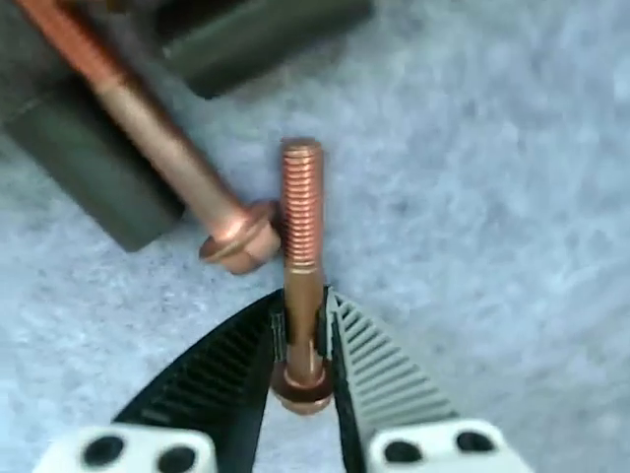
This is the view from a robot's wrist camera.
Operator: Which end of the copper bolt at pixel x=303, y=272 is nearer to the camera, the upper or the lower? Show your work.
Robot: Ends: upper x=304, y=138; lower x=303, y=414
Axis, lower to upper (right, down, forward): [0.01, -0.85, -0.52]
Result: Upper
